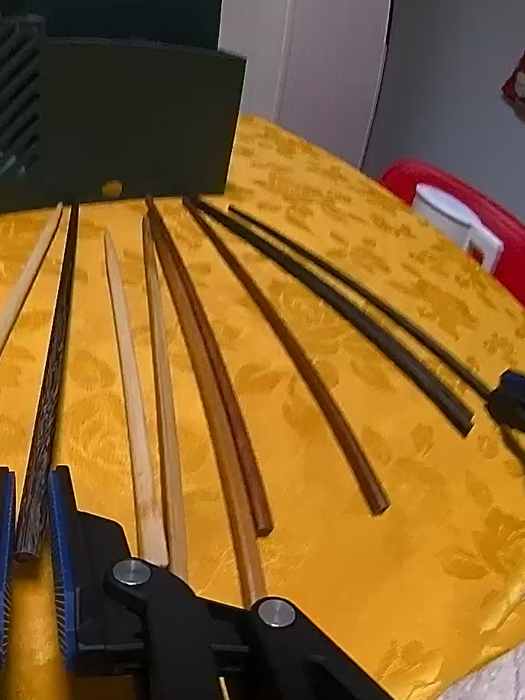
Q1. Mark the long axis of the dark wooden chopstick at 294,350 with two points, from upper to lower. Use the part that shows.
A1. 184,202 and 383,511

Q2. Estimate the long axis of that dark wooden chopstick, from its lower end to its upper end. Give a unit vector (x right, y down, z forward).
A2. (-0.42, -0.67, 0.62)

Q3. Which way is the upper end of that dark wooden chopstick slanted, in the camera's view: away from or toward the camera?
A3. Away

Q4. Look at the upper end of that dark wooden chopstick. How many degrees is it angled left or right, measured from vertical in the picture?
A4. Left by 33 degrees

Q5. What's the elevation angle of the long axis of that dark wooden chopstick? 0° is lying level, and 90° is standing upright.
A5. 0 degrees

